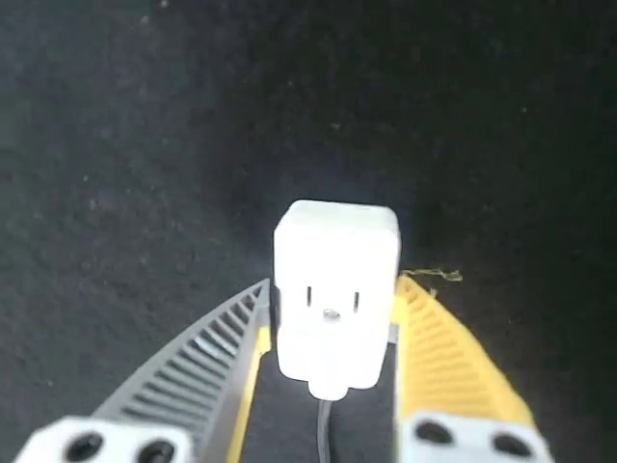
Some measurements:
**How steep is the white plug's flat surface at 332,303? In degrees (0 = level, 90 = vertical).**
7°

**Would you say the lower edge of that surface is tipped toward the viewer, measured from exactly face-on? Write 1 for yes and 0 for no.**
0

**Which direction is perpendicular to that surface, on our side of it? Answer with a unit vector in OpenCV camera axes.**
[-0.15, 0.41, -0.90]

